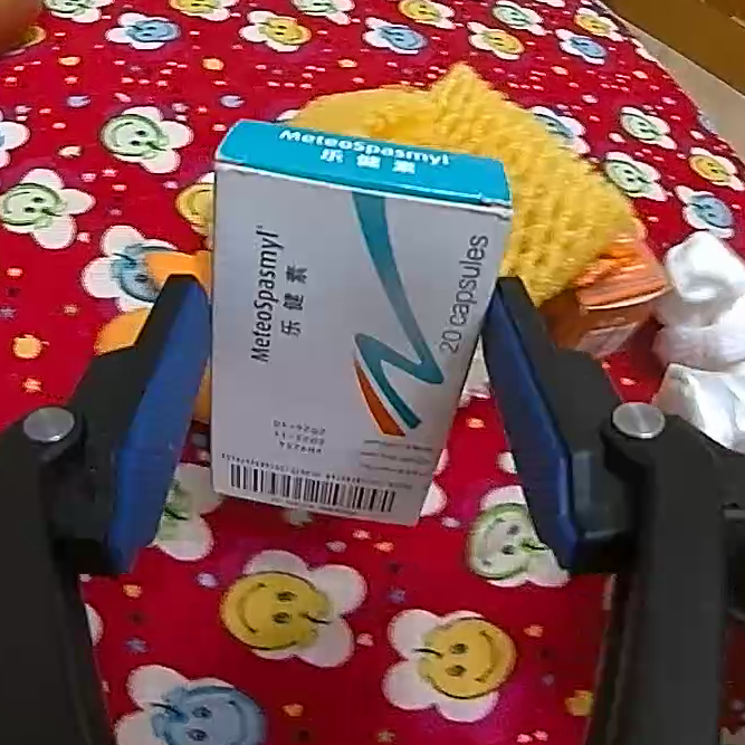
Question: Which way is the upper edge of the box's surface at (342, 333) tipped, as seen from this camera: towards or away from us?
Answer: Towards.

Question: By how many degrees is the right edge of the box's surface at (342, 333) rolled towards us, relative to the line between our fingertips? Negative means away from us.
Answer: 7

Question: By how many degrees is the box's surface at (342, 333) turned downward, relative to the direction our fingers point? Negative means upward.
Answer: 6

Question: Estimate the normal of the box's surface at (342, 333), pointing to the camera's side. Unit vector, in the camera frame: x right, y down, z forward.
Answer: [-0.08, 0.67, -0.73]

